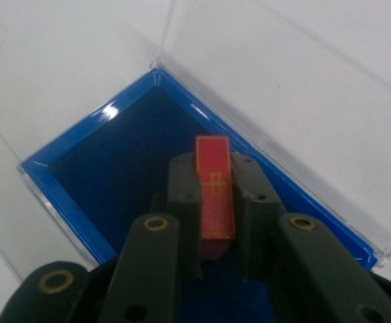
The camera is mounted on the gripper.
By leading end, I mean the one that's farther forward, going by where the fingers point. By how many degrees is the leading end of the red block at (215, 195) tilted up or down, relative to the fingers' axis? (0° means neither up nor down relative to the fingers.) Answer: 46° up
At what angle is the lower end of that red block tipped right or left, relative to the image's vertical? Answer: 4° right
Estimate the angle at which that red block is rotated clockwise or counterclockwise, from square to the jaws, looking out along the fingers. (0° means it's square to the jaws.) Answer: 2° counterclockwise
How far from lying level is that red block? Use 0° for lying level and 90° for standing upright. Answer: 2°
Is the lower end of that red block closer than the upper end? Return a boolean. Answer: True
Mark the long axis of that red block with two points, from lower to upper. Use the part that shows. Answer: (220, 258) and (211, 135)
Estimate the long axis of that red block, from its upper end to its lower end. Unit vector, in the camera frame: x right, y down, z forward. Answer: x=0.04, y=0.90, z=-0.43
